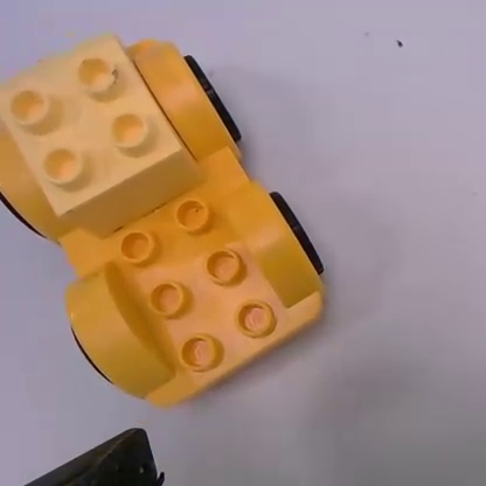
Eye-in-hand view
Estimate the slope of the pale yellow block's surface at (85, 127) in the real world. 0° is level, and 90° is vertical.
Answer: 6°.
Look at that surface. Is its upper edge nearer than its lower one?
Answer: No.
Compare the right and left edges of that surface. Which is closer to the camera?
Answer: Right.
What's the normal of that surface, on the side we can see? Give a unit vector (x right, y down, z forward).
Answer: [-0.15, -0.18, -0.97]
